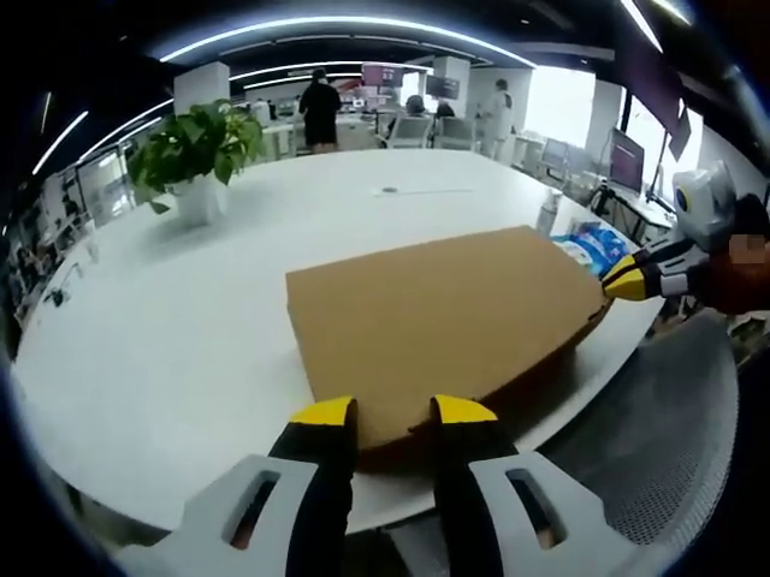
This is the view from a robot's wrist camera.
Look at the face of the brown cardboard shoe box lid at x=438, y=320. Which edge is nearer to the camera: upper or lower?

Lower

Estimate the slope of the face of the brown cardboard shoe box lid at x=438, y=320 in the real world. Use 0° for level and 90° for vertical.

1 deg

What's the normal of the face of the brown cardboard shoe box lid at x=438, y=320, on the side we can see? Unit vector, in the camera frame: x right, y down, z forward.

(0.03, -0.74, -0.67)

